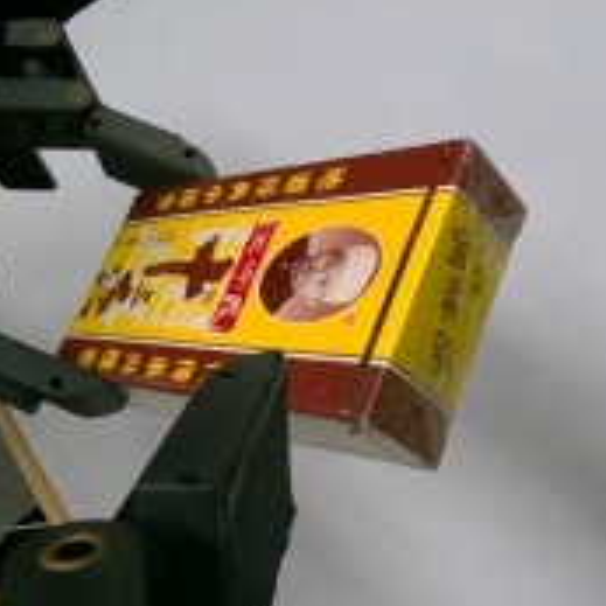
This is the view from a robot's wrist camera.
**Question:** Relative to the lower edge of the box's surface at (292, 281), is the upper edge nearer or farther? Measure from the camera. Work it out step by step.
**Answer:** Normal (right, down, forward): (-0.62, -0.49, -0.62)
Result: Farther

